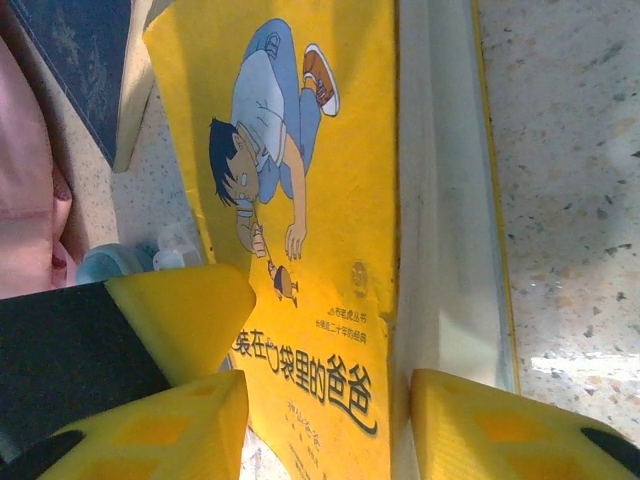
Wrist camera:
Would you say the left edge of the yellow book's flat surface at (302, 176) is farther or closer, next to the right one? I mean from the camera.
farther
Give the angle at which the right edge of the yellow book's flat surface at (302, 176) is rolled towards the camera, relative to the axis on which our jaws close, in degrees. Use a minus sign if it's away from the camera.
52
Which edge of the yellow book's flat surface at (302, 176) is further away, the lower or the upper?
lower
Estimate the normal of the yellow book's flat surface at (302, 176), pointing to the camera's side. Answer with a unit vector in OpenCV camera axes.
[-0.79, 0.18, -0.58]
